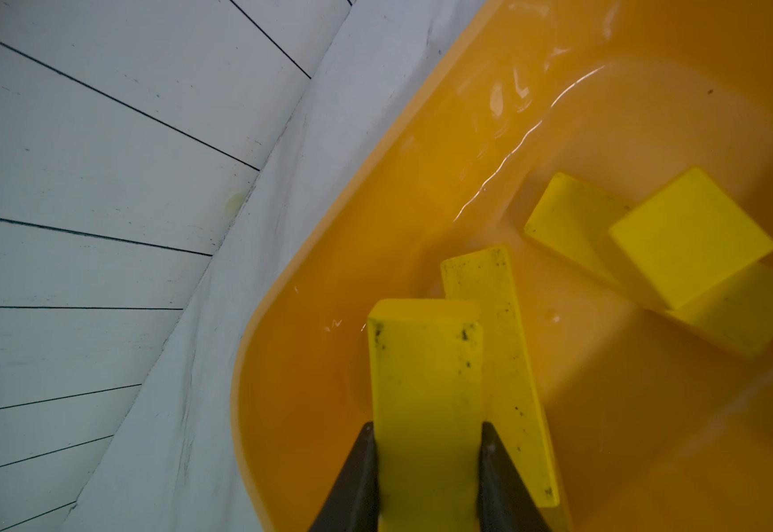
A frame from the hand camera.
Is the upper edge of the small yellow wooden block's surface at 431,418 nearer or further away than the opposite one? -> nearer
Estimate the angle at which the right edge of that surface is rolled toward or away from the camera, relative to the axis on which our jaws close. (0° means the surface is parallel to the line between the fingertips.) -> 4° toward
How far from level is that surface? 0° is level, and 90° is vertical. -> 23°
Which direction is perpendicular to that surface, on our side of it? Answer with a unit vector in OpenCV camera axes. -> x=-0.18, y=0.14, z=-0.97
